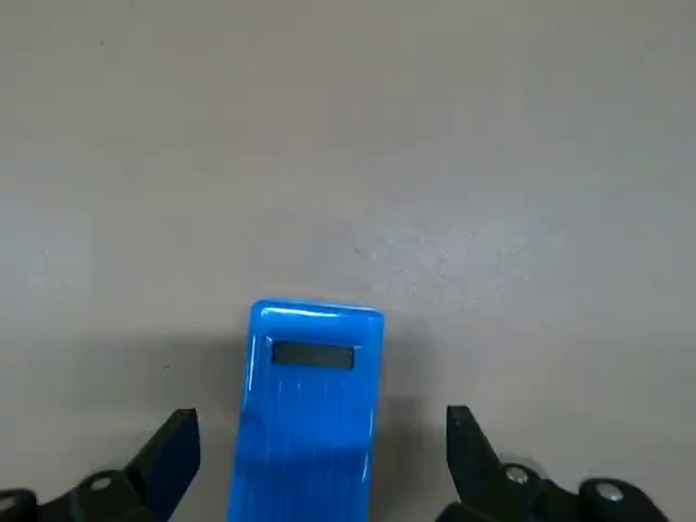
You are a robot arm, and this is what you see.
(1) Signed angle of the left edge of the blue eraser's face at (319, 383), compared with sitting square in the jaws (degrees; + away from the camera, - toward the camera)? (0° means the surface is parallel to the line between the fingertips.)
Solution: -3
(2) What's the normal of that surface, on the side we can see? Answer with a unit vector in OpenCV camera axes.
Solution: x=0.05, y=-0.11, z=-0.99
